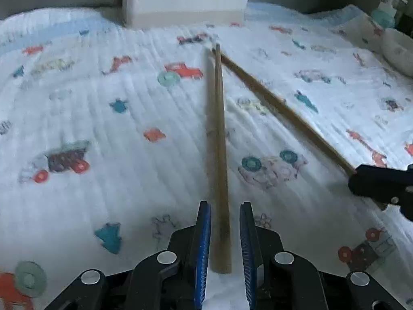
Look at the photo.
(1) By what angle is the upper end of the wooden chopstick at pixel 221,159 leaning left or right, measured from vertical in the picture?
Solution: 2° left
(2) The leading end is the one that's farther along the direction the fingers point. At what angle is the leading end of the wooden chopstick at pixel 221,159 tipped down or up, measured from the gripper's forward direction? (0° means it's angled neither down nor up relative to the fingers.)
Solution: 35° up
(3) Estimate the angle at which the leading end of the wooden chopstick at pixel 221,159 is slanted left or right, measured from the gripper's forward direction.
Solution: 2° left
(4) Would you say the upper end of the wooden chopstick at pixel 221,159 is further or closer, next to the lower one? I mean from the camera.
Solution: Further
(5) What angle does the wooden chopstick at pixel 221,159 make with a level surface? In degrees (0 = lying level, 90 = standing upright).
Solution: 2°
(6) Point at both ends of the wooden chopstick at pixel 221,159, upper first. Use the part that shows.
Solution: 217,44 and 225,273
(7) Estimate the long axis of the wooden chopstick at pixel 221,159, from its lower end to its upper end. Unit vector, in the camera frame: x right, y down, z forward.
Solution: x=0.01, y=-0.79, z=0.62
